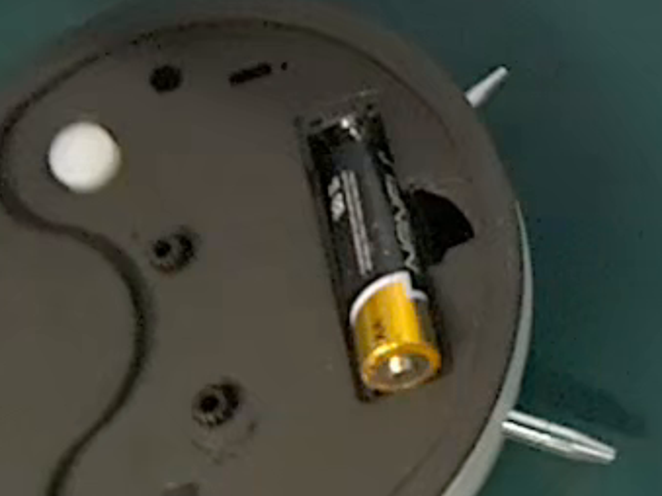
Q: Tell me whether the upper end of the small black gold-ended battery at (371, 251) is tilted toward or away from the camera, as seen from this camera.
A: Away.
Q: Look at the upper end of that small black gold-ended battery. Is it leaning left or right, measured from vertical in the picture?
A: Left.
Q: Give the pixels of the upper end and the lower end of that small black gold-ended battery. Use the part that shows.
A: (336, 109) and (406, 390)
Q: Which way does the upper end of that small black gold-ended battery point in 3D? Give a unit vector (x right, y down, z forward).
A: [-0.21, -0.86, 0.47]
